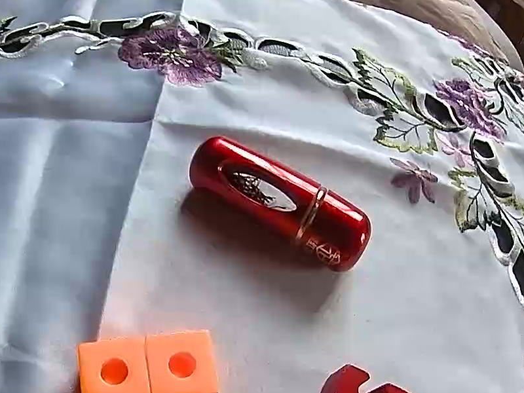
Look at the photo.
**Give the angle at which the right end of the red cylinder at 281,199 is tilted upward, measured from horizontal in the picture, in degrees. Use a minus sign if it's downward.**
-32

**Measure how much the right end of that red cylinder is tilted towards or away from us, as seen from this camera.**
9° towards.

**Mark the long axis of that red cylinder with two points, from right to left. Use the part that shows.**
361,254 and 196,150

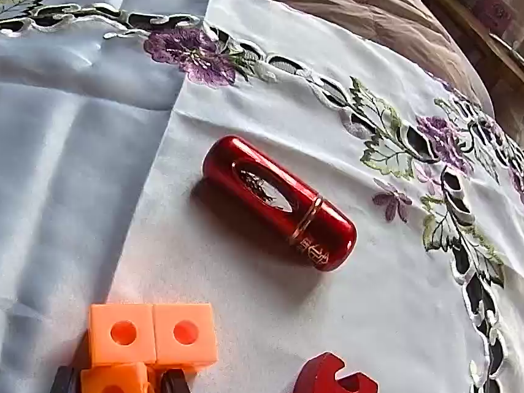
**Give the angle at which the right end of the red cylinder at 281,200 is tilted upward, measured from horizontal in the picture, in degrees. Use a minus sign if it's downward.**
-40

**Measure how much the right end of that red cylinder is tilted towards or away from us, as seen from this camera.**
4° towards.

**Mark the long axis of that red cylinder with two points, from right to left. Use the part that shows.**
346,258 and 212,147

